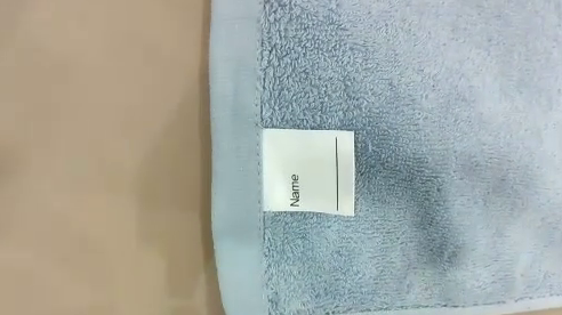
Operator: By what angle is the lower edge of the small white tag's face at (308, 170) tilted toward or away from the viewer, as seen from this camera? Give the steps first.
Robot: Normal (right, down, forward): x=0.11, y=0.14, z=-0.98
Result: 10 degrees away
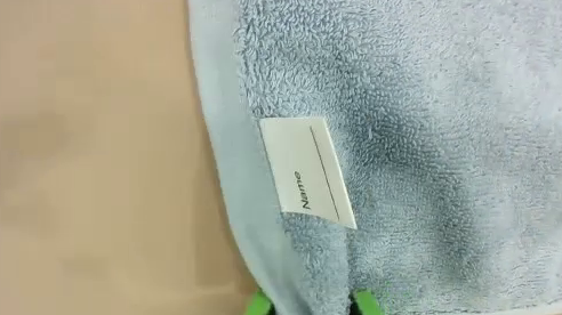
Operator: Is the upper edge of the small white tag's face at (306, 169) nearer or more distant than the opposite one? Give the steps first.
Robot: Normal (right, down, forward): x=-0.51, y=0.27, z=-0.82
Result: nearer
